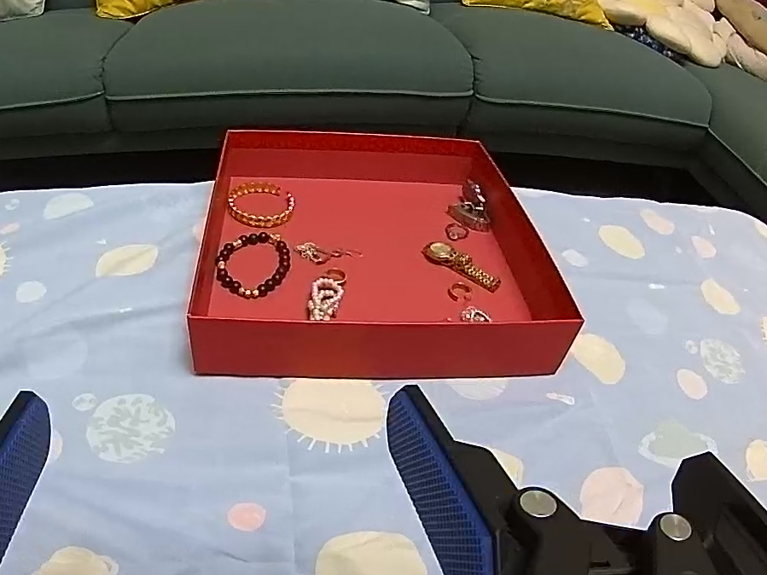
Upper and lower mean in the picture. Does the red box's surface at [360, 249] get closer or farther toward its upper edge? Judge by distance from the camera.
Farther.

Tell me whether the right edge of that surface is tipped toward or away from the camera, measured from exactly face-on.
Away.

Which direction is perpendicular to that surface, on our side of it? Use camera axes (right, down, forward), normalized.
x=0.16, y=-0.74, z=-0.66

